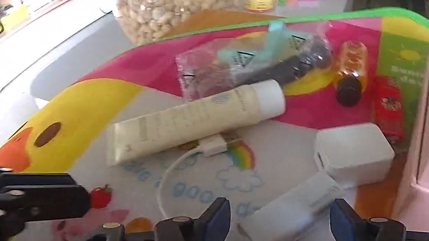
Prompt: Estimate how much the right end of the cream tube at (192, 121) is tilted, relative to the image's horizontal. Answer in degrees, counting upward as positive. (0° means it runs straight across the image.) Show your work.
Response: Ends: right (283, 95); left (103, 150)
Result: 17

